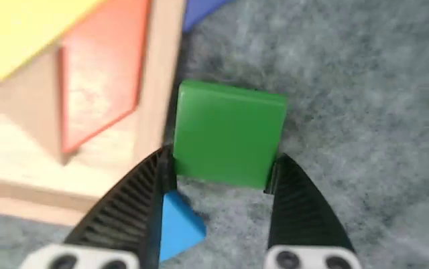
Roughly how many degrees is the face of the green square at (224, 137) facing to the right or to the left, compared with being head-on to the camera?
6° right

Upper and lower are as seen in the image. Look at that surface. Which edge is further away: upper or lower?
lower

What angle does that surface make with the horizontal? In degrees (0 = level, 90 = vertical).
6°

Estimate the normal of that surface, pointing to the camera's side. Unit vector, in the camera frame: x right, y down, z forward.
(0.05, 0.52, -0.85)

